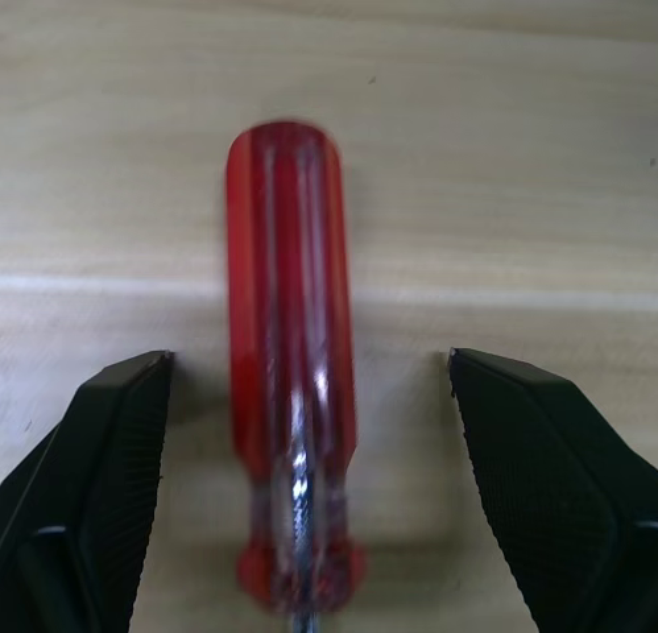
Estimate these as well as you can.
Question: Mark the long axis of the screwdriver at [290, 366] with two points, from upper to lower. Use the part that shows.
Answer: [280, 120] and [301, 632]

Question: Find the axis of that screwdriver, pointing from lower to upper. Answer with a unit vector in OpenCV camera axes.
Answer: [-0.05, -0.99, 0.14]

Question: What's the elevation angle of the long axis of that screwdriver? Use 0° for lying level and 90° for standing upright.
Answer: 3 deg

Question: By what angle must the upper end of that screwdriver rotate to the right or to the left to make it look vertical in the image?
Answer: Turn it 2 deg to the right

